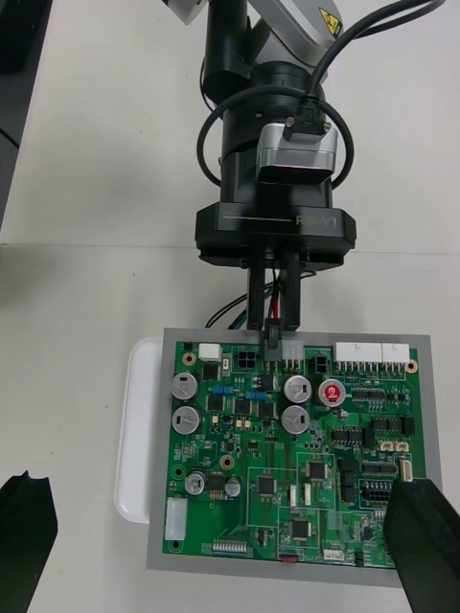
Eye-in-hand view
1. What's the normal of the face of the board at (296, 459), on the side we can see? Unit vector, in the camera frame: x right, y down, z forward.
(-0.05, -0.22, -0.97)
